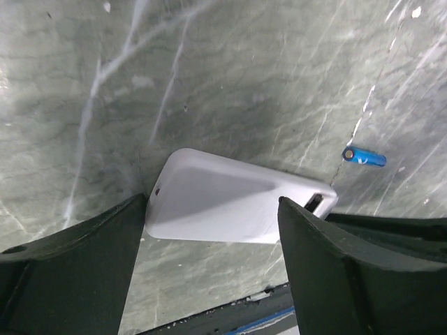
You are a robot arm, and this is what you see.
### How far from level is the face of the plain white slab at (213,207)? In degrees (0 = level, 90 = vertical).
3°.

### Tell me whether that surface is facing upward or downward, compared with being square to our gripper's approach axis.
Up.

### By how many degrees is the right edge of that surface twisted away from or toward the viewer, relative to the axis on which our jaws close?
21° away.

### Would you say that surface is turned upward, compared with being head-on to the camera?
No.

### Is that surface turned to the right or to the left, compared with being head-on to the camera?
Right.

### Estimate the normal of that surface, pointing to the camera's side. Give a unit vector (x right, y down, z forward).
x=0.35, y=0.56, z=-0.75

